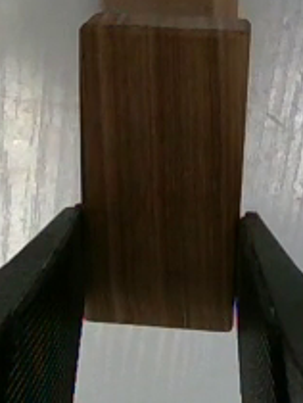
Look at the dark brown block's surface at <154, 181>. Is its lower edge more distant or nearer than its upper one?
More distant.
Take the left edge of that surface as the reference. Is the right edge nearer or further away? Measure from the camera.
Nearer.
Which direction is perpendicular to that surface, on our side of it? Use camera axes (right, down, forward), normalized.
x=-0.16, y=0.36, z=-0.92
